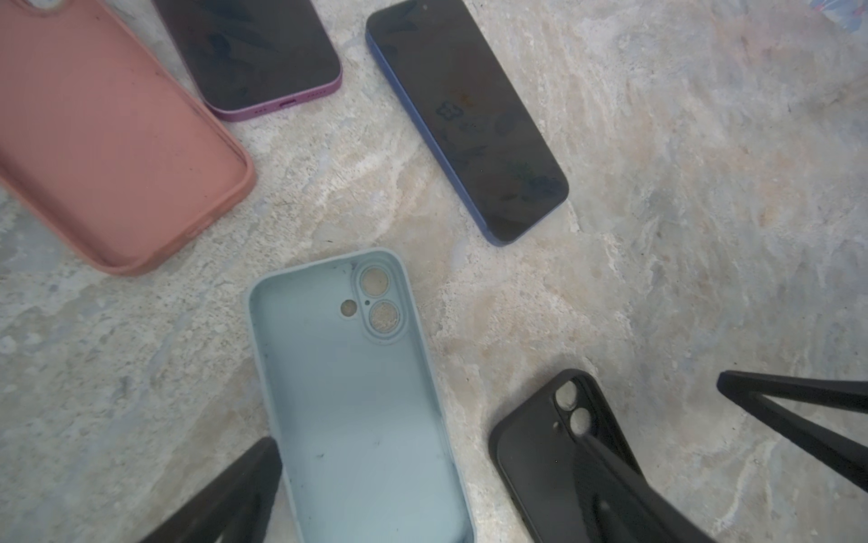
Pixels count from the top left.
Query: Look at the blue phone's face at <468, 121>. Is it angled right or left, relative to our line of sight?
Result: right
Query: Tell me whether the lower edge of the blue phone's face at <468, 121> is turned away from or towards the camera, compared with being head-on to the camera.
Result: towards
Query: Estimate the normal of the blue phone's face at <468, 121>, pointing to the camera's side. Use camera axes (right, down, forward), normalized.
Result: [0.32, -0.18, -0.93]
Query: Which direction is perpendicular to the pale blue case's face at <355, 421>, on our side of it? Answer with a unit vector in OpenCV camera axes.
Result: [0.32, -0.18, -0.93]
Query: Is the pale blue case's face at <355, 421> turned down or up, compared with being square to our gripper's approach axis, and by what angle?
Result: up by 36 deg
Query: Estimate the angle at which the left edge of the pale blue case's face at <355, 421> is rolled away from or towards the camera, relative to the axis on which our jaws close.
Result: towards by 17 deg
